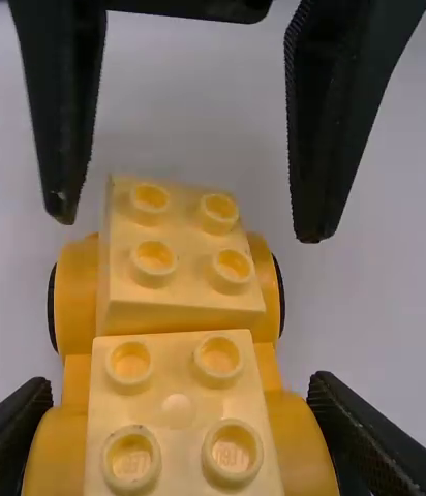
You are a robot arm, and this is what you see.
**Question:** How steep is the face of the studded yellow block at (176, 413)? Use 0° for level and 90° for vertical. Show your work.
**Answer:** Normal (right, down, forward): (0.15, -0.67, -0.73)
Up: (0.08, -0.66, -0.74)
Result: 4°

